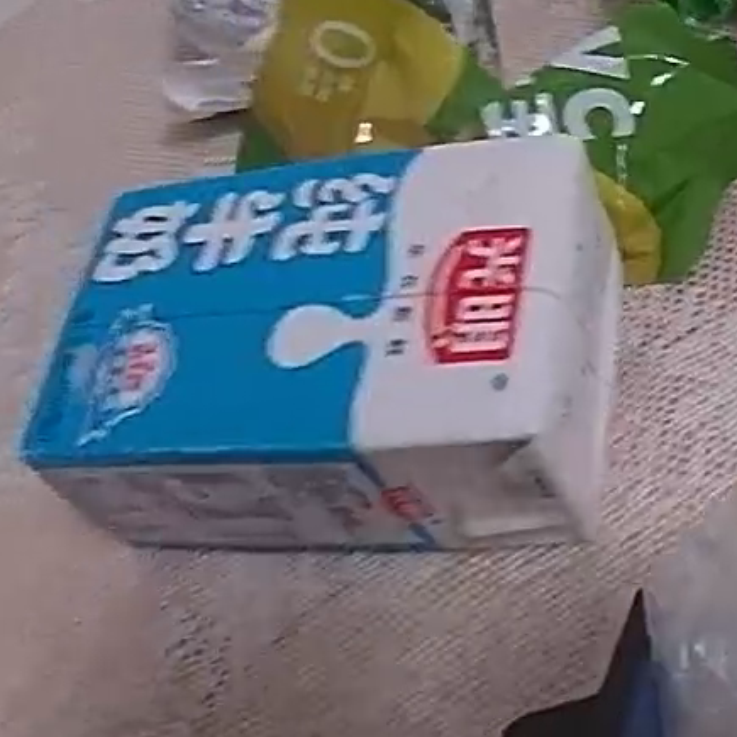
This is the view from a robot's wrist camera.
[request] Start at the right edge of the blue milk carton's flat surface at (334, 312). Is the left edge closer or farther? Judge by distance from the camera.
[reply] Farther.
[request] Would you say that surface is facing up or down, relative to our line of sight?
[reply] Up.
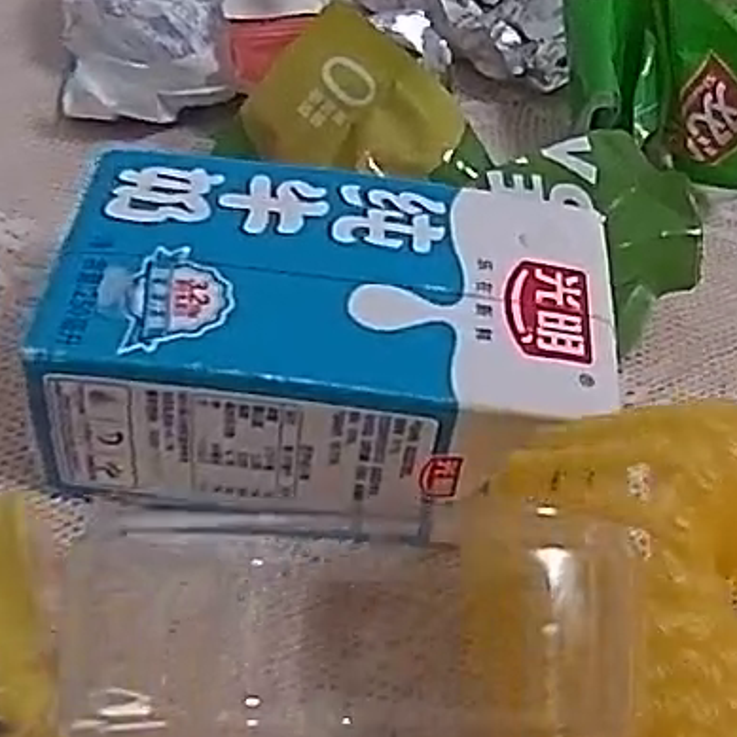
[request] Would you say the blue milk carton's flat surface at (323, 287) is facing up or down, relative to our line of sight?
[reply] Up.
